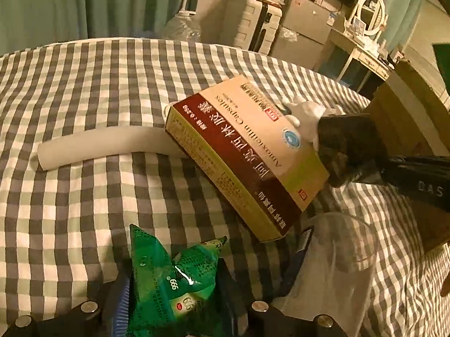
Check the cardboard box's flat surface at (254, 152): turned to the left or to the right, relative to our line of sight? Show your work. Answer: Normal (right, down, forward): x=0.35, y=-0.40, z=-0.85
Result: right
